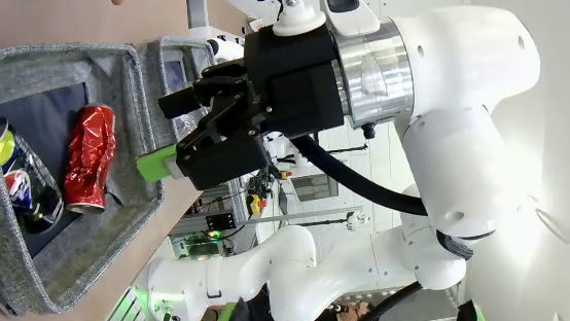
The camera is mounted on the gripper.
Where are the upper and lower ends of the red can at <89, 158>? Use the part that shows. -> <102, 105> and <80, 212>
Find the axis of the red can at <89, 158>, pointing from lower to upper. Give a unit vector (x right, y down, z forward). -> x=-0.01, y=-0.90, z=0.44
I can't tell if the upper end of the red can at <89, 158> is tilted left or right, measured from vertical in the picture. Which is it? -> Right.
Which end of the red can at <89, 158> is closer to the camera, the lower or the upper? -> Lower.
